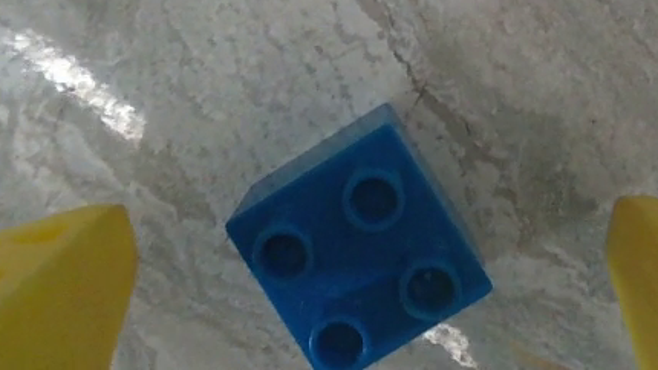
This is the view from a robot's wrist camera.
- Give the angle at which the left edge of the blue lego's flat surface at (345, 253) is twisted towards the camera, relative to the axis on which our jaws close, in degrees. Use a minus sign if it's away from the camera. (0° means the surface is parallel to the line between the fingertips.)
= -1
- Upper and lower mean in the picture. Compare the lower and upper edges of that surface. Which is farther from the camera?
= Lower
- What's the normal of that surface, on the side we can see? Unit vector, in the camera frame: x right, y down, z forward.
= [-0.07, 0.34, -0.94]
